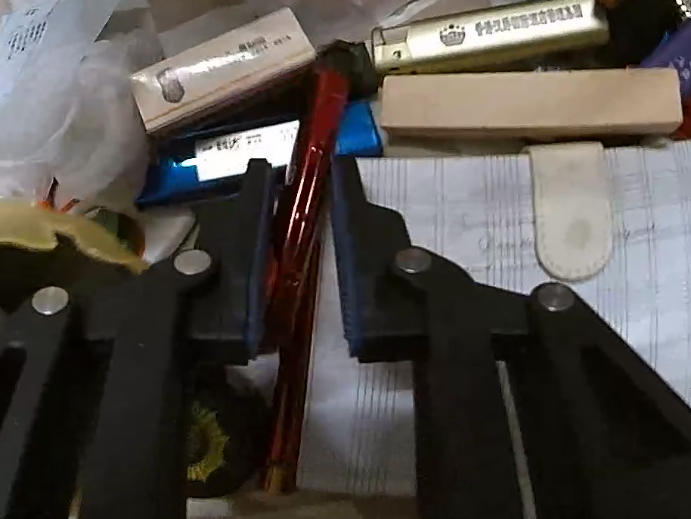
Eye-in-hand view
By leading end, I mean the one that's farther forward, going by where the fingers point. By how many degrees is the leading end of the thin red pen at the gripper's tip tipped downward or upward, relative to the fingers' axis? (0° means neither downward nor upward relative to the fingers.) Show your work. Ends: upper (320, 63); lower (276, 493)
Axis, lower to upper (right, down, forward): [0.08, -0.99, -0.09]
Fingers: [-0.10, -0.65, 0.75]
Result: 55 deg upward
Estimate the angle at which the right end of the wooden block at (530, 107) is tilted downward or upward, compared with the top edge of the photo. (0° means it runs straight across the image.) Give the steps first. Ends: right (680, 101); left (377, 108)
Result: 1 deg upward
